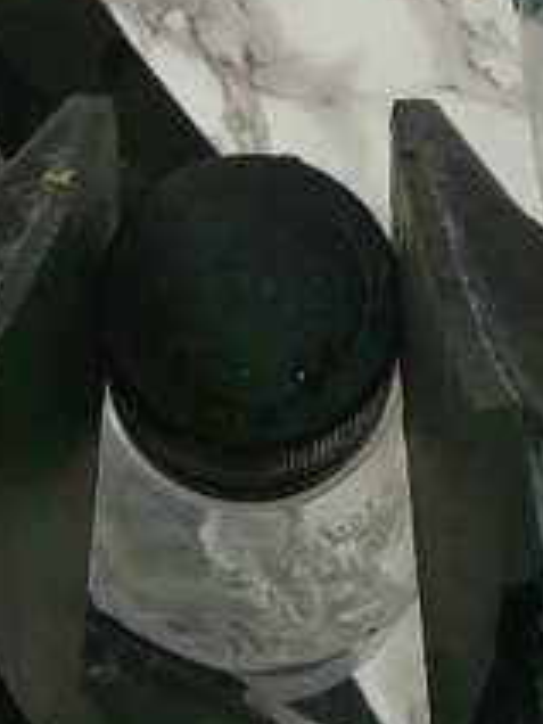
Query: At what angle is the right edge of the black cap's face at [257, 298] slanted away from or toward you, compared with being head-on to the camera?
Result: 4° toward.
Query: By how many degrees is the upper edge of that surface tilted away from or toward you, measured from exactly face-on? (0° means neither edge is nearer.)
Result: 19° away.
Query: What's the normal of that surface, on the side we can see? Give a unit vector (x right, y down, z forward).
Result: (-0.06, -0.29, -0.95)
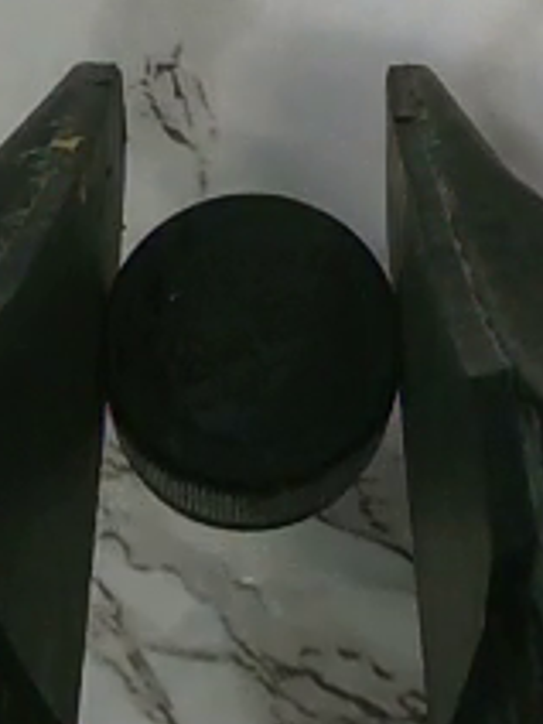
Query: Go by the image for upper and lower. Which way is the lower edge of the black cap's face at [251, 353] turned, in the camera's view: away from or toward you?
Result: Toward.
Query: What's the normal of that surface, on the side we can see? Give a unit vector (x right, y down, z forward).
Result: (0.05, -0.23, -0.97)
